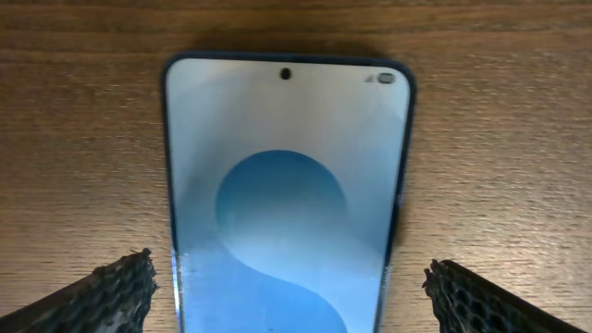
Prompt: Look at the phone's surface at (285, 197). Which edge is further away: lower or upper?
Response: Lower

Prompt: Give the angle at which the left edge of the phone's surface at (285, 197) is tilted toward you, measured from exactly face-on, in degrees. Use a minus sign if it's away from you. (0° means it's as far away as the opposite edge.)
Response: -5

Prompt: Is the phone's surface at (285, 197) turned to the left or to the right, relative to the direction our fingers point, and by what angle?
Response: Left by 2 deg

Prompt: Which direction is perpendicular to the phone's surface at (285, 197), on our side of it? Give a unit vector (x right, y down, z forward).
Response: (-0.05, 0.25, -0.97)

